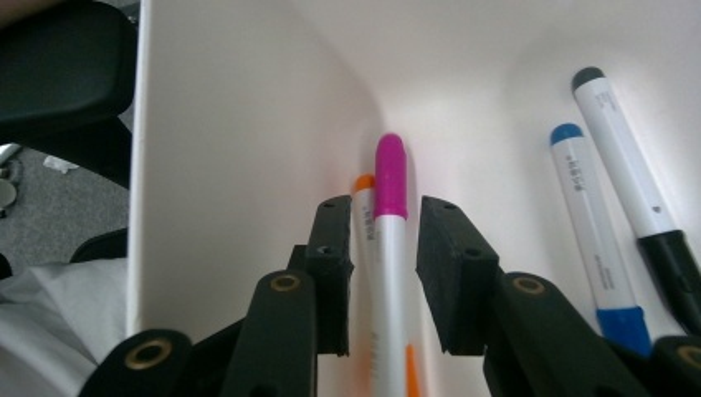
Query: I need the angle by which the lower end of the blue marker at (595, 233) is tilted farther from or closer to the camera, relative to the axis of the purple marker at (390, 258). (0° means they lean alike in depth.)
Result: 7 deg farther from the camera
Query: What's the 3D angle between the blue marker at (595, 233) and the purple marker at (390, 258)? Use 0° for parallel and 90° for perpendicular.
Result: 8 deg
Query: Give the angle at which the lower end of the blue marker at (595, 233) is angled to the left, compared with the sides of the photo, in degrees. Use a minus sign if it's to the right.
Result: -16
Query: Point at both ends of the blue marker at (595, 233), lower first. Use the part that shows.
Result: (631, 356) and (564, 124)
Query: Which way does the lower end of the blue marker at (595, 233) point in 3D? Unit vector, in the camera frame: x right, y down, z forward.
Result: x=0.09, y=0.95, z=-0.28
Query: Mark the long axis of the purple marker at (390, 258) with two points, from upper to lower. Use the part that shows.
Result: (390, 134) and (389, 396)
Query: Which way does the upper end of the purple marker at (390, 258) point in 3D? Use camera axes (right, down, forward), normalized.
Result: x=0.04, y=-0.94, z=0.33
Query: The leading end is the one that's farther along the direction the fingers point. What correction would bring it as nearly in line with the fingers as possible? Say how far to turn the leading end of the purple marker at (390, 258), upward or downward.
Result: turn it 53 deg downward
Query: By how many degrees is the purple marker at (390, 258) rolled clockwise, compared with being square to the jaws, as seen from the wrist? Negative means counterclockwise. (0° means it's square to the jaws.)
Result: 3
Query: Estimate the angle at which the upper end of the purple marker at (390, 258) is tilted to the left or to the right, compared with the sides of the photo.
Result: 0 deg
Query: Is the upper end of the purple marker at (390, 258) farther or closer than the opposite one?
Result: farther
